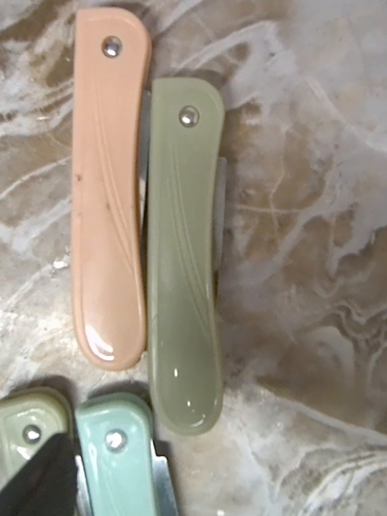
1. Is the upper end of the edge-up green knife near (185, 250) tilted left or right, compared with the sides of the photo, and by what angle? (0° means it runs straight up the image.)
0°
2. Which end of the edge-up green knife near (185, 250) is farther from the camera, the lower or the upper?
lower
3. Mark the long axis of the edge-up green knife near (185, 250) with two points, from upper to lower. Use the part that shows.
(185, 77) and (184, 435)
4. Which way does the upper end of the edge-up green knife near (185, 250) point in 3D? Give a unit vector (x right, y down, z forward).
(0.00, -0.99, -0.14)
